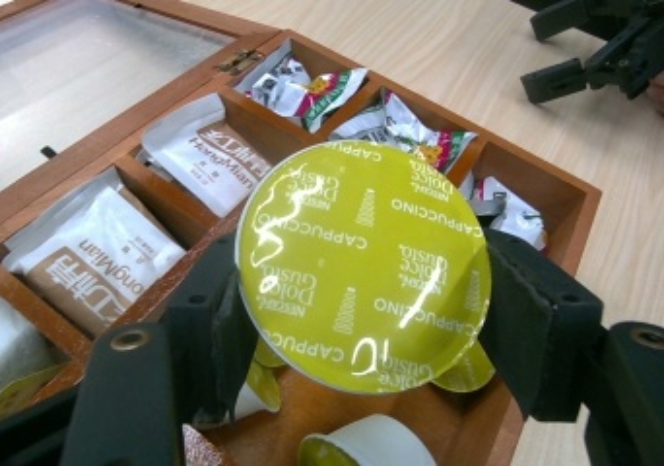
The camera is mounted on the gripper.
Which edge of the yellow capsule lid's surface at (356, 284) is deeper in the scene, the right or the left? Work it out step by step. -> Normal (right, down, forward): [0.13, -0.27, -0.95]
Result: right
